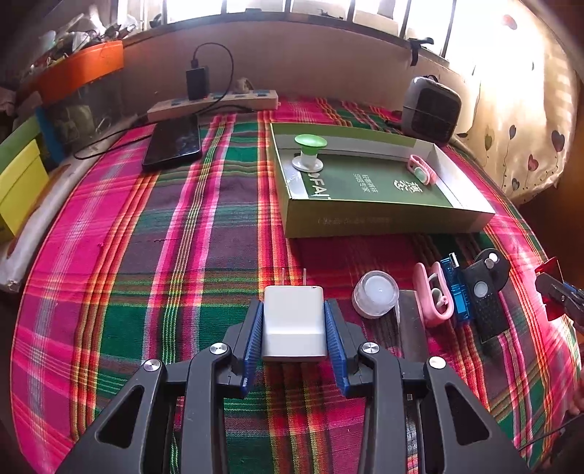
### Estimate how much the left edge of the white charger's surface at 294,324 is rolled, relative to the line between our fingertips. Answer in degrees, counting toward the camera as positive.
2

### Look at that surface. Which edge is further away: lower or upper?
the upper edge

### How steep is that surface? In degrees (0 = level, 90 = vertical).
2 degrees

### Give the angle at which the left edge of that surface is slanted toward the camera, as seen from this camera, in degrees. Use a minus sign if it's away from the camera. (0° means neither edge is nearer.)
4

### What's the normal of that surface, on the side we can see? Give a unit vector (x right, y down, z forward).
x=0.05, y=-0.65, z=-0.76

